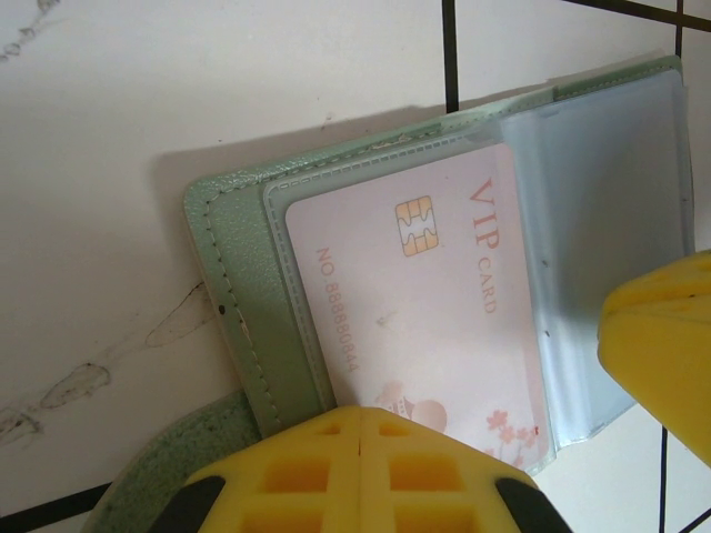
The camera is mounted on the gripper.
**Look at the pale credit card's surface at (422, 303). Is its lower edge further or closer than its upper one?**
further

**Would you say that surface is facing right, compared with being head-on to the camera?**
yes

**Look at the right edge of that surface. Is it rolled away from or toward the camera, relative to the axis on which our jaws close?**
away from the camera

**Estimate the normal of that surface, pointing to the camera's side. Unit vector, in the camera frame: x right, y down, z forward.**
[0.43, 0.09, -0.90]

